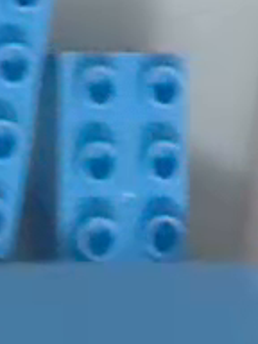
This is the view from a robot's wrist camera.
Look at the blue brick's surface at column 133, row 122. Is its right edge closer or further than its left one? further
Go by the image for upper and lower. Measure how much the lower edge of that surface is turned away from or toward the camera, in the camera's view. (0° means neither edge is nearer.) away by 1 deg
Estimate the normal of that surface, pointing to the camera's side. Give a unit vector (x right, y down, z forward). [0.31, 0.05, -0.95]
